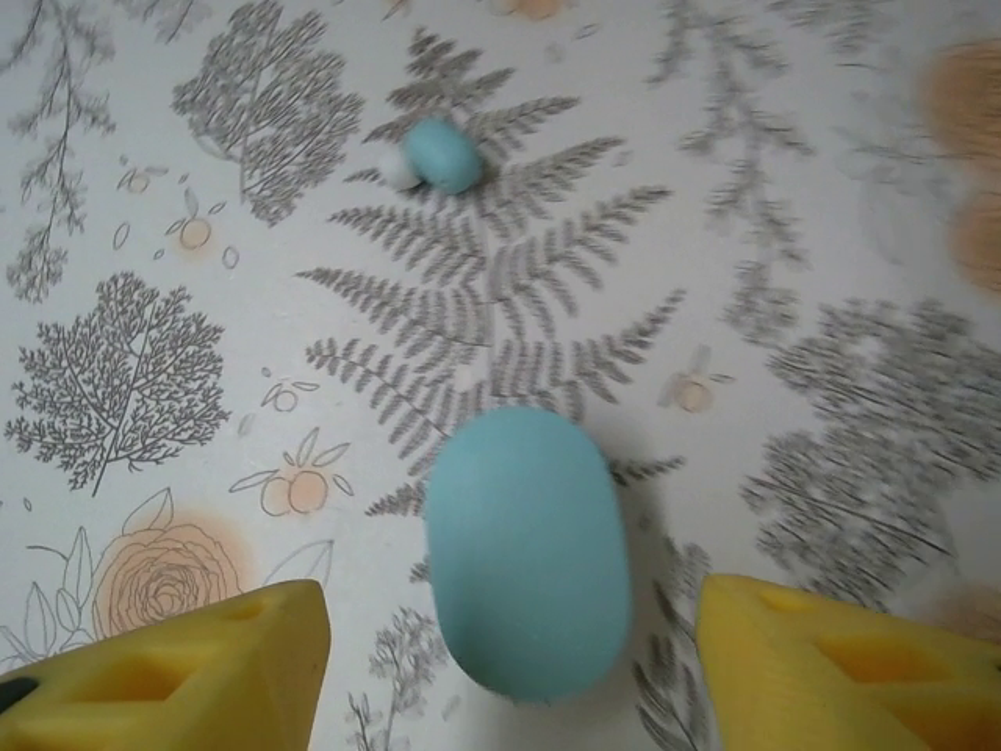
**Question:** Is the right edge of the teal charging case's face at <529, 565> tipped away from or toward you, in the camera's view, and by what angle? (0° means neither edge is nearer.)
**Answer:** Toward me by 2 degrees

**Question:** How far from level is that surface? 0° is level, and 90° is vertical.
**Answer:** 4 degrees

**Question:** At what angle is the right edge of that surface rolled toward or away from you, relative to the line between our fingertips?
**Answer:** Toward me by 4 degrees

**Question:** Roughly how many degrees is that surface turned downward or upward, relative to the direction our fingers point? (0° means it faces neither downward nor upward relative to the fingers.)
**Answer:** Upward by 34 degrees

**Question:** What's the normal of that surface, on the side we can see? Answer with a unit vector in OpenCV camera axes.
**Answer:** [-0.08, -0.15, -0.99]

